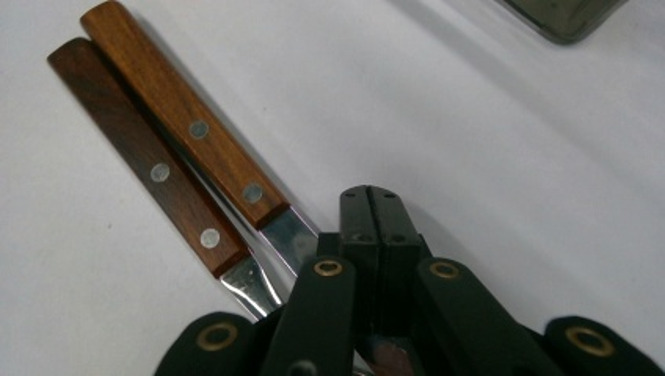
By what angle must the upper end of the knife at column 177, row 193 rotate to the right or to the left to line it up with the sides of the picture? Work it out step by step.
Ends: upper column 60, row 45; lower column 273, row 311
Result: turn it to the right by 39 degrees
